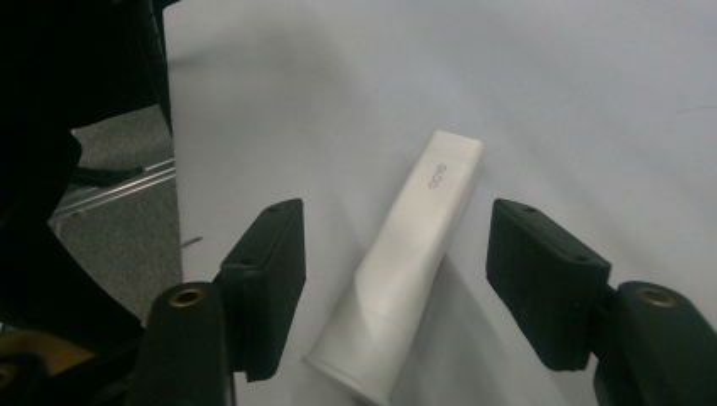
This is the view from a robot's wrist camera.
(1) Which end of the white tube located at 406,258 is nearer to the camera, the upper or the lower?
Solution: lower
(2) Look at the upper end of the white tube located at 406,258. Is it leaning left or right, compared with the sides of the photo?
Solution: right
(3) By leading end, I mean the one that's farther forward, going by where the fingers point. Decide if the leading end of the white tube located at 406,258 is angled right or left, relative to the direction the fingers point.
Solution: right
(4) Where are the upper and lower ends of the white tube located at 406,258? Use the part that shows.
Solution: 463,135 and 346,389
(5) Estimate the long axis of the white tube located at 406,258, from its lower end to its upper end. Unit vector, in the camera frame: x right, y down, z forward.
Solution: (0.44, -0.75, 0.49)
